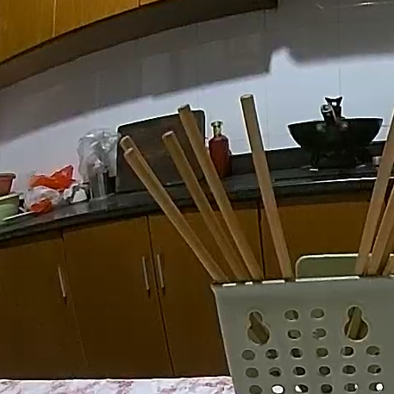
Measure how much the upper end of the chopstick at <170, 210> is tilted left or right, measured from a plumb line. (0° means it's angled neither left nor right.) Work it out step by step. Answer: Ends: upper <121, 138>; lower <222, 282>
Axis, lower to upper (right, down, forward): (-0.56, -0.79, -0.25)
Up: (-0.12, -0.99, -0.06)
Result: 28 deg left
